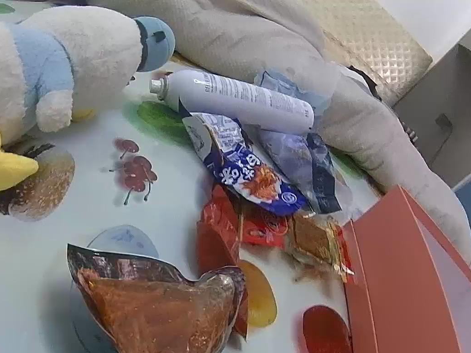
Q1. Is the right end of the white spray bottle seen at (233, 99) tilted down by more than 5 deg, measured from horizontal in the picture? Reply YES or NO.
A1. YES

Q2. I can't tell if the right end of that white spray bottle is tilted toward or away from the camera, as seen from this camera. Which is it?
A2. Away from the camera.

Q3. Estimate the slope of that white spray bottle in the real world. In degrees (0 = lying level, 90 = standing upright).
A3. 9 deg.

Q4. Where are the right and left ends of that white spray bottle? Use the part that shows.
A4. (313, 124) and (150, 81)

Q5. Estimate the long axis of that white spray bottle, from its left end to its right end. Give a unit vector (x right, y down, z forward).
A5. [0.85, 0.12, 0.51]

